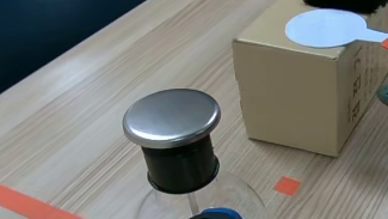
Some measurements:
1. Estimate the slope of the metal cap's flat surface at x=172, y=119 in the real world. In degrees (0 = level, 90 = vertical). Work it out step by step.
Normal (right, down, forward): (-0.14, -0.82, -0.56)
Up: (-0.20, -0.81, -0.55)
Result: 3 degrees
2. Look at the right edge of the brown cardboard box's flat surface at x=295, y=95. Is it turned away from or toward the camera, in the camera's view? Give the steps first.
Normal (right, down, forward): (-0.54, 0.54, -0.65)
Result: toward the camera
